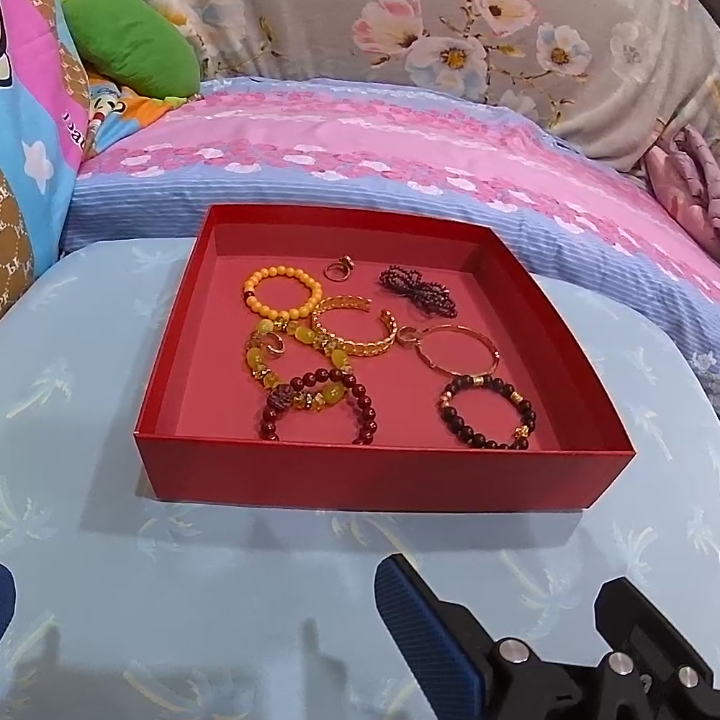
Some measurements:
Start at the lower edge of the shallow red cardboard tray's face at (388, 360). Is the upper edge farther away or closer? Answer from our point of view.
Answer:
Farther away.
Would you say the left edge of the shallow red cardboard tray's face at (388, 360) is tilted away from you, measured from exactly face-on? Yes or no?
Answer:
No.
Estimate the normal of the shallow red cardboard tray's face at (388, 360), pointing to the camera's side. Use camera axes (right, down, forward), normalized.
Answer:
(0.16, -0.75, -0.64)
